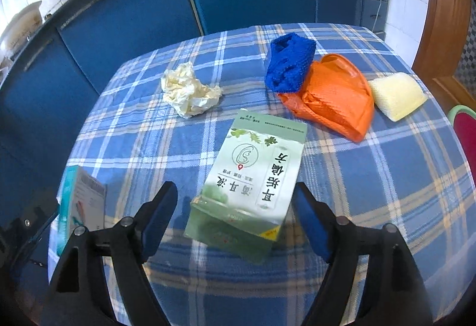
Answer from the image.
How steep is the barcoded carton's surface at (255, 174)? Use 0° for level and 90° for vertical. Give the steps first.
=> Normal (right, down, forward): x=-0.16, y=-0.41, z=-0.90
Up: x=-0.18, y=-0.45, z=-0.87
Result: 3 degrees
